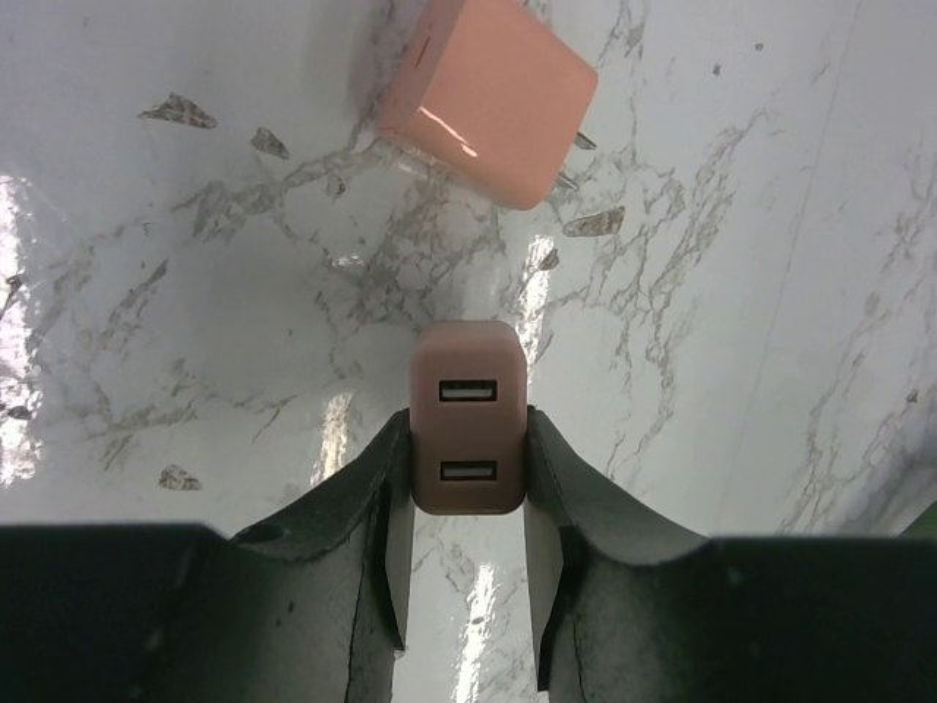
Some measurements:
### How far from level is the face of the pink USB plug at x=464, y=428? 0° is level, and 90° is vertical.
34 degrees

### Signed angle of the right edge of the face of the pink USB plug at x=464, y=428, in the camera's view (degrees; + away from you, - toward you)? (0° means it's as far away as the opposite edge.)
-2

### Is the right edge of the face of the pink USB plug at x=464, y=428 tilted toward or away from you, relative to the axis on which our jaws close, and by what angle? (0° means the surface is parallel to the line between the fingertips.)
1 degree toward

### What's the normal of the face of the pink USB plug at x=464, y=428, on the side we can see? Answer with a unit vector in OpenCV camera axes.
x=-0.03, y=0.00, z=-1.00

